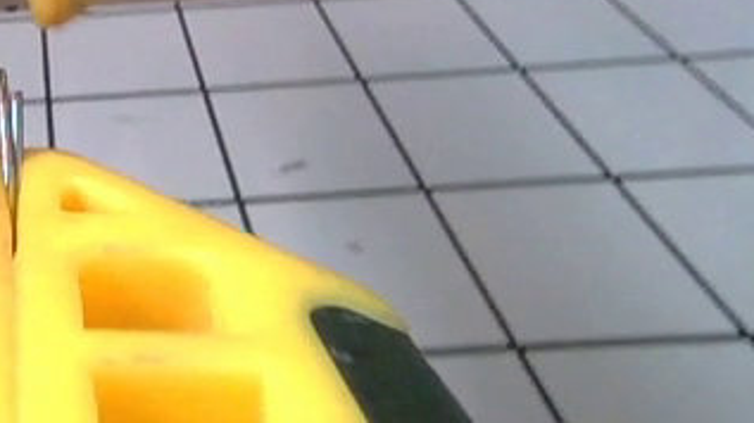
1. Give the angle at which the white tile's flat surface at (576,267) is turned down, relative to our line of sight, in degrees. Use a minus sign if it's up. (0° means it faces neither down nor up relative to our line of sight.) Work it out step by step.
Normal (right, down, forward): (0.12, -0.74, -0.67)
Result: -47
